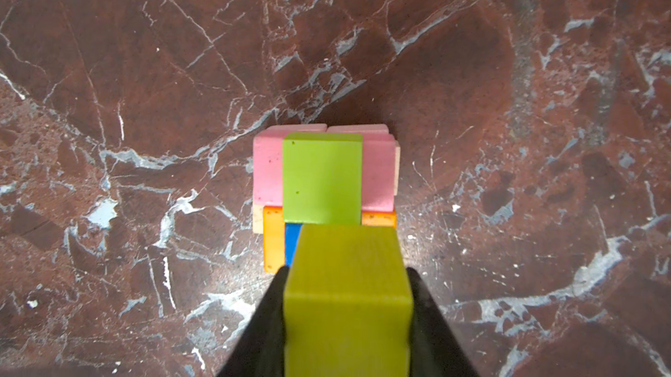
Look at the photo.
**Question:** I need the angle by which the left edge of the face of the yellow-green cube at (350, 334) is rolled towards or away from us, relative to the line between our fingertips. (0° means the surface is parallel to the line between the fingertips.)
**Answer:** 4° away from us

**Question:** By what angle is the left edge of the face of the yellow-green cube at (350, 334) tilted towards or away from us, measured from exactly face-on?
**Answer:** 3° away from us

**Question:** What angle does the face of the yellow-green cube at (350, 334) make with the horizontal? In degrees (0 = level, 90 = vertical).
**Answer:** 6°

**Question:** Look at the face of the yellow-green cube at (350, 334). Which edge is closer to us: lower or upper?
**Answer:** the upper edge

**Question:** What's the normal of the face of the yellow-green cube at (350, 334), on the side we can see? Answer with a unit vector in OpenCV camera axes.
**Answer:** [-0.08, 0.46, -0.89]

